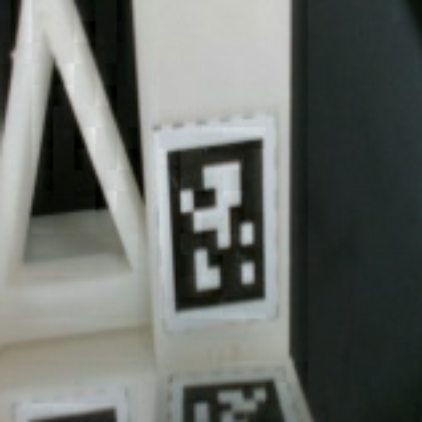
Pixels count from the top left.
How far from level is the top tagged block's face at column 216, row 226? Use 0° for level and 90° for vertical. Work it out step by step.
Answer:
Normal (right, down, forward): x=0.07, y=0.19, z=-0.98
Up: x=0.07, y=0.22, z=-0.97
Result: 2°
